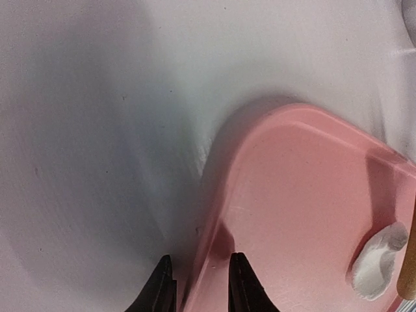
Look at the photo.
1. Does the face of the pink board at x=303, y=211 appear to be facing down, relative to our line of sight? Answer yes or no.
yes
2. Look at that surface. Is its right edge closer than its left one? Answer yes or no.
no
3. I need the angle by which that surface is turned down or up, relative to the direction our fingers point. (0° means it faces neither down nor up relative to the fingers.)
up by 18°
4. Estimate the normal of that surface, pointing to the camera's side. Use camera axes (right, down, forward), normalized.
[0.22, 0.14, -0.96]
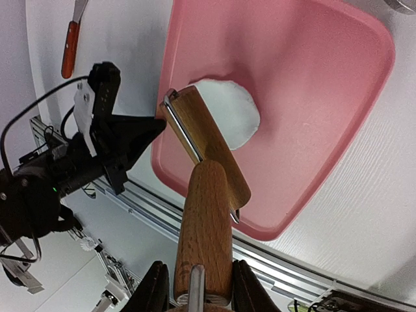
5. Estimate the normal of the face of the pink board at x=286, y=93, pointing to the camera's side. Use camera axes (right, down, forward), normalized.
[-0.49, 0.46, -0.74]
